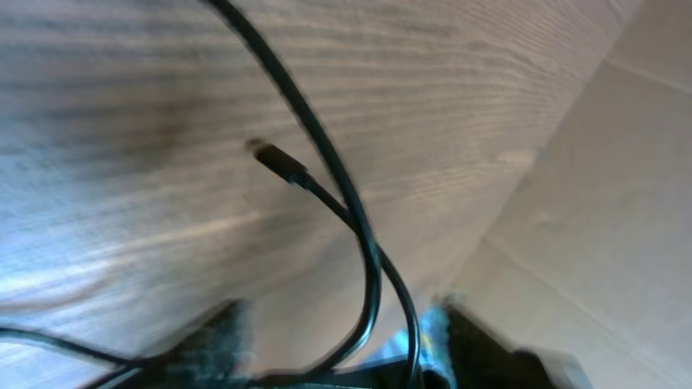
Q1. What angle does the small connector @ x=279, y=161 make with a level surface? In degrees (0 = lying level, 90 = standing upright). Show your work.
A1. Ends: right x=310, y=182; left x=247, y=140
Axis, left to right (right, down, forward): (0.46, 0.33, 0.82)
Up: (0.66, 0.56, -0.49)
Result: 5 degrees

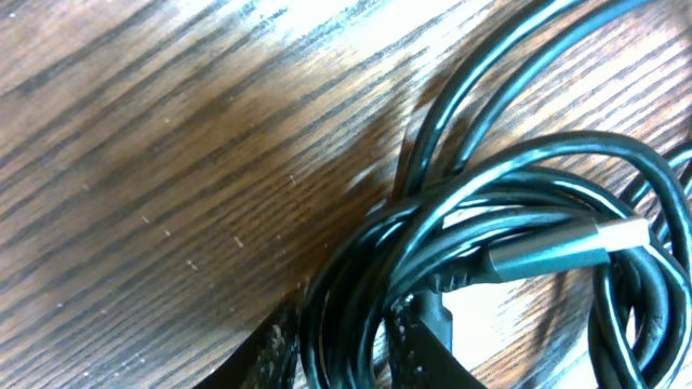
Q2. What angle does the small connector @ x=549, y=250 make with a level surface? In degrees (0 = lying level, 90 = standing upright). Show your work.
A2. Ends: left x=467, y=271; right x=649, y=225
Axis, right to left (right, down, forward): (-0.95, 0.28, 0.15)
Up: (0.17, 0.33, -0.93)
Result: 12 degrees

